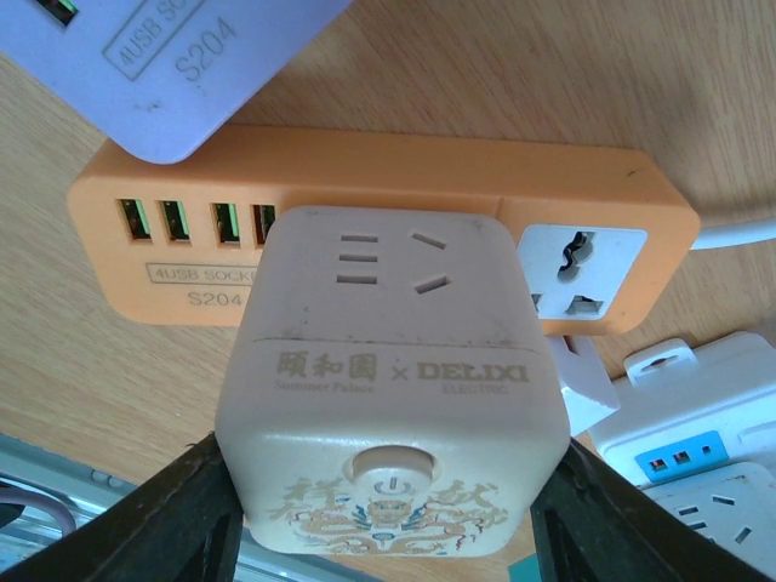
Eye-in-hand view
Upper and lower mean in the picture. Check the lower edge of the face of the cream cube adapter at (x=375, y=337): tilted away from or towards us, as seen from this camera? Towards
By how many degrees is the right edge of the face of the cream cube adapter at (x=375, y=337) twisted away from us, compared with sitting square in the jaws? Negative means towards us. 4
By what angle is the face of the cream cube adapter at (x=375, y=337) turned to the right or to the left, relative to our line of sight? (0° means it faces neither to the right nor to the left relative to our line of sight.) 4° right
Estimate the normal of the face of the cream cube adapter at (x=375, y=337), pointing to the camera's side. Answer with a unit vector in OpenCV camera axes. x=0.07, y=-0.70, z=-0.71
